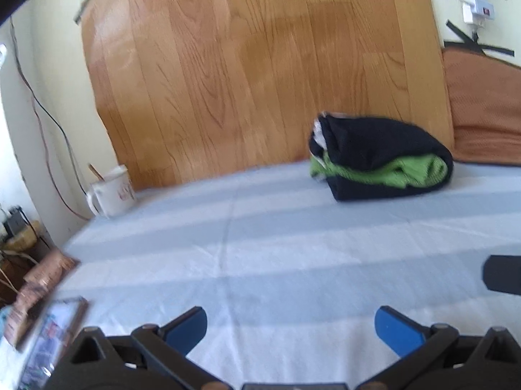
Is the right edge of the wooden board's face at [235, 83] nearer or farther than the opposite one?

Nearer

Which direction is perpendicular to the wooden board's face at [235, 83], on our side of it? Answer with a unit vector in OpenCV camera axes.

x=-0.09, y=0.44, z=-0.89

